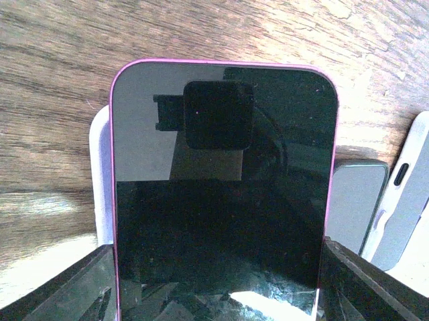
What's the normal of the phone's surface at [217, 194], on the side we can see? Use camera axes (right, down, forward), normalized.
[0.06, 0.15, -0.99]
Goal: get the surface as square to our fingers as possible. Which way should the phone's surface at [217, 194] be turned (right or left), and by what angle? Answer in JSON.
{"turn": "left", "degrees": 4}
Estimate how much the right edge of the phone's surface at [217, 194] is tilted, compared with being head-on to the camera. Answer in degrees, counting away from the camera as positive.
4
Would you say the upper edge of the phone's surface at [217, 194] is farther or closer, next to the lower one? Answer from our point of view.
Closer.
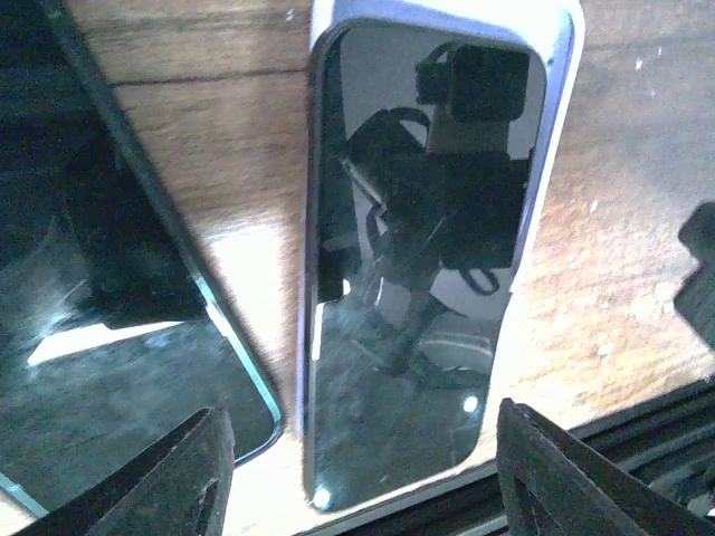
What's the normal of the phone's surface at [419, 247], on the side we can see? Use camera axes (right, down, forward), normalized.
[0.35, 0.38, -0.86]
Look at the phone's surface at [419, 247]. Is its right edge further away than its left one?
Yes.
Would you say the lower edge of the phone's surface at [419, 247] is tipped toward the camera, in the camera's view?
No.
